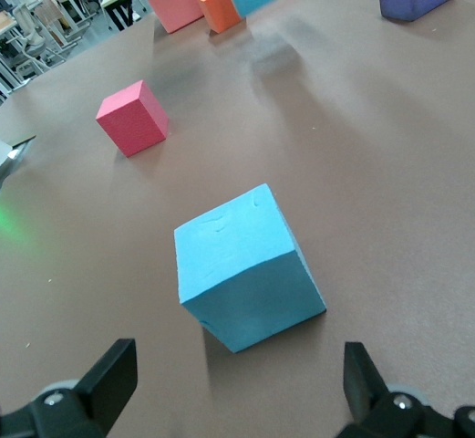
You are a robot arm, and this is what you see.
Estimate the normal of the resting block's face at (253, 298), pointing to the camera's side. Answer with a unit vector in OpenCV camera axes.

[0.17, 0.59, -0.79]

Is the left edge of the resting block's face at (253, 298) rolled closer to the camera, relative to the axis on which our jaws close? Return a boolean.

true

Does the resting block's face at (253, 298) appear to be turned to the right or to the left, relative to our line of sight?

right

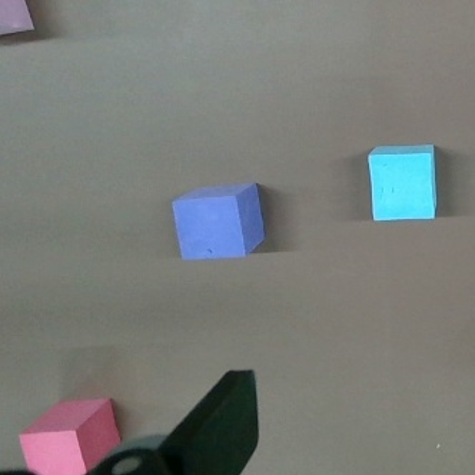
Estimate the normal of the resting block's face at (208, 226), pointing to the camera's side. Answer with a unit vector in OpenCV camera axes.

[-0.30, 0.27, -0.91]

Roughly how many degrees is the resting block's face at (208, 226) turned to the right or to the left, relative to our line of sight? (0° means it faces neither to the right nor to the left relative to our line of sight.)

left by 21°

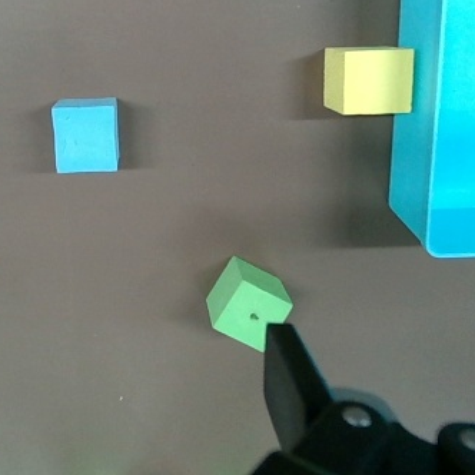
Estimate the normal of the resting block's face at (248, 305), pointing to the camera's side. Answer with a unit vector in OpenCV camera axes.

[0.12, 0.45, -0.88]

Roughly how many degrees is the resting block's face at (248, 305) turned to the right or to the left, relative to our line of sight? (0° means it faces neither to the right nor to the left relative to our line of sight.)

right by 9°

